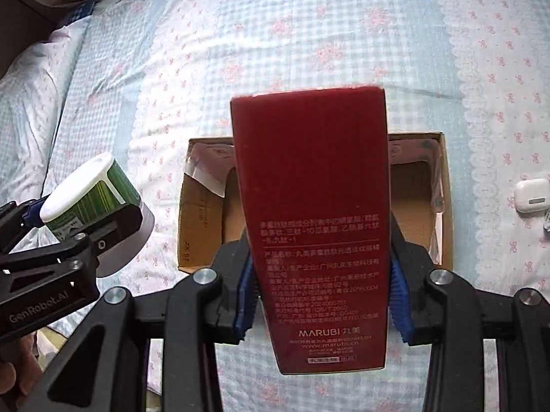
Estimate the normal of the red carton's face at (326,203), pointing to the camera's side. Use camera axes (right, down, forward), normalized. x=-0.16, y=0.36, z=-0.92
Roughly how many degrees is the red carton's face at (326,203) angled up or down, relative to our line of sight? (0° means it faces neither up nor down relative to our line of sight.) 21° down
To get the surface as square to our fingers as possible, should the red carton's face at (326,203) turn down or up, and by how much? turn it 6° down
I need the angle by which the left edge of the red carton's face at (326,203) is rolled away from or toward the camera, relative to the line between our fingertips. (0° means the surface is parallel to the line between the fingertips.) 1° away from the camera
